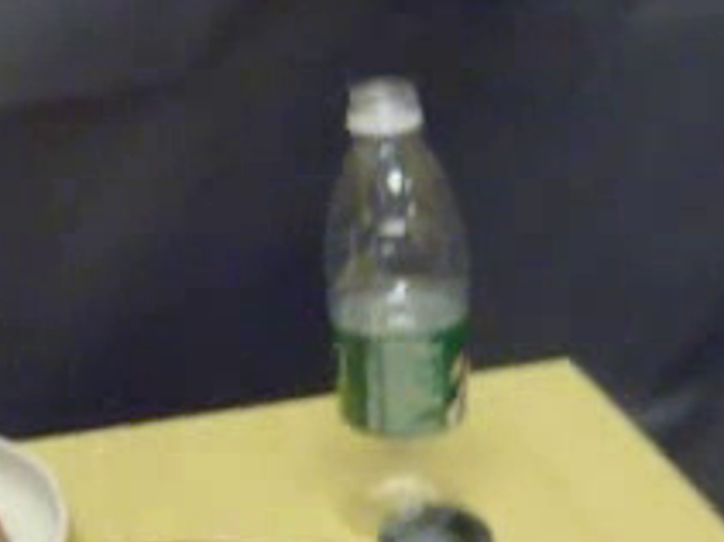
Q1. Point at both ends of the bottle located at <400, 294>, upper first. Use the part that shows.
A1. <387, 80> and <401, 509>

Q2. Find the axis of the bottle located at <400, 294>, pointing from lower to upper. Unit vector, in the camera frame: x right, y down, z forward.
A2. (-0.03, -0.99, -0.17)

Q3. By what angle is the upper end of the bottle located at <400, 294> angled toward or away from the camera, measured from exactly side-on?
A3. Toward the camera by 11 degrees

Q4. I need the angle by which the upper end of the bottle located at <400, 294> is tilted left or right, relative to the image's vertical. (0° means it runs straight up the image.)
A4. Left by 2 degrees

